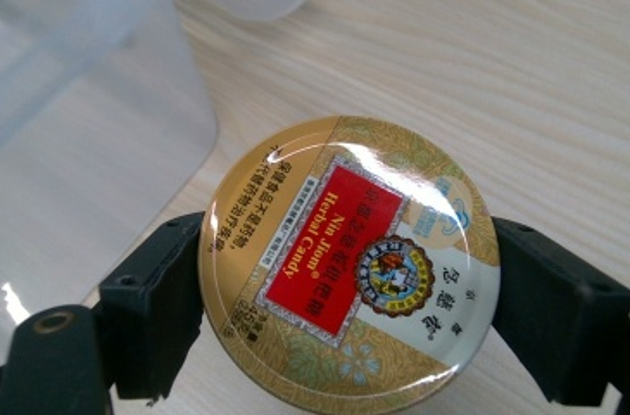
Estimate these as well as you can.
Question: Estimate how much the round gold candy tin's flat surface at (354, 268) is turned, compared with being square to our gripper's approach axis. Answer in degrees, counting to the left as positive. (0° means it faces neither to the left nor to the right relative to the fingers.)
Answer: 2

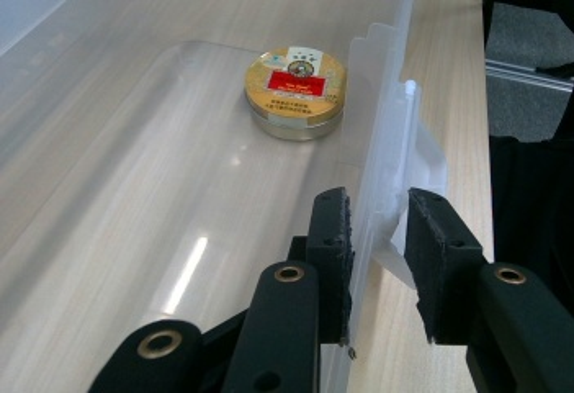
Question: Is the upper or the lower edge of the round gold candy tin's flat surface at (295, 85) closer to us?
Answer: The lower edge

